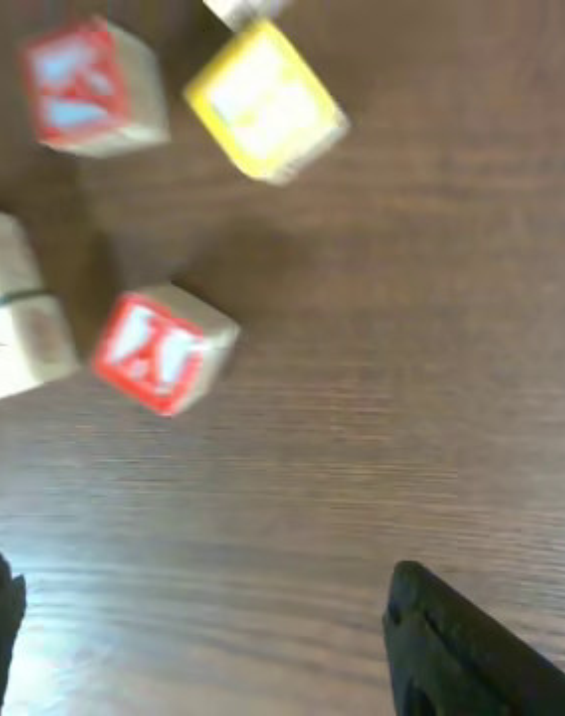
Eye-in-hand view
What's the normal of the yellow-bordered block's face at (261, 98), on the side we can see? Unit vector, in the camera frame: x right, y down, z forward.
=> (-0.21, 0.23, -0.95)
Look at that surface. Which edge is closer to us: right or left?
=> right
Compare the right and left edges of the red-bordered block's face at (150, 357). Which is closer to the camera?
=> right
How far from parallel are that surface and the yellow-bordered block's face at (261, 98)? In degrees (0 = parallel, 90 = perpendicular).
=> 2 degrees
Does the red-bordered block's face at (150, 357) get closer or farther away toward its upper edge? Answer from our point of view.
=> closer
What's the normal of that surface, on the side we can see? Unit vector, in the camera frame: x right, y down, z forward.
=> (-0.22, 0.20, -0.95)
